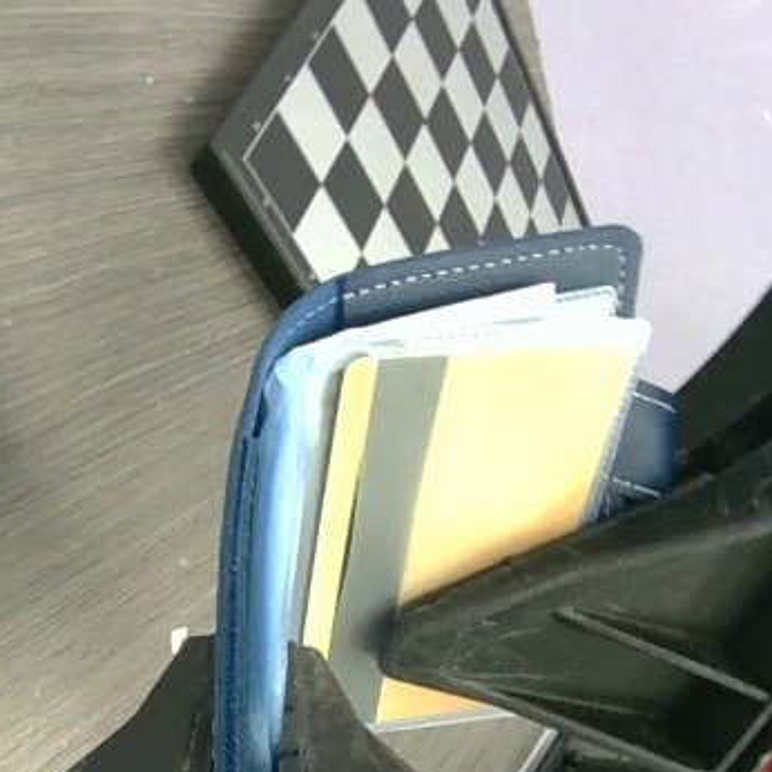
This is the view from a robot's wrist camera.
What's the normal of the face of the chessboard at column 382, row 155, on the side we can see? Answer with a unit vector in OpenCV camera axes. [0.85, -0.17, -0.50]
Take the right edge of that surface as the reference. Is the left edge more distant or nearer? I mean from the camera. Nearer
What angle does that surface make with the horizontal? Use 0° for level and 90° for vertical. 0 deg
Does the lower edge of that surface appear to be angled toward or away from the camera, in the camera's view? Toward
